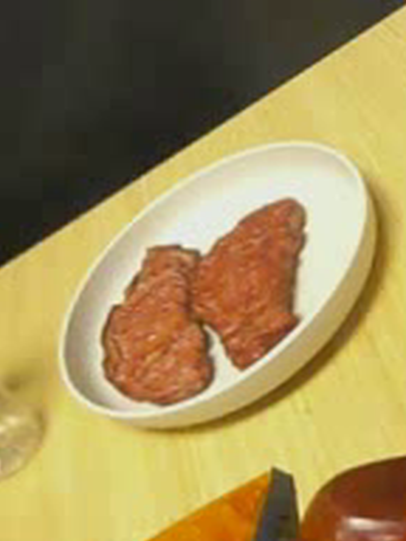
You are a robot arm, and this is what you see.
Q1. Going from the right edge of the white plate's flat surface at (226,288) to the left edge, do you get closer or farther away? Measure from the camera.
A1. farther away

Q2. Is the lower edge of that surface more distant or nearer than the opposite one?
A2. nearer

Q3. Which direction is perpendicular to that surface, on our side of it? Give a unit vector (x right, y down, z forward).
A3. (-0.59, -0.61, -0.52)

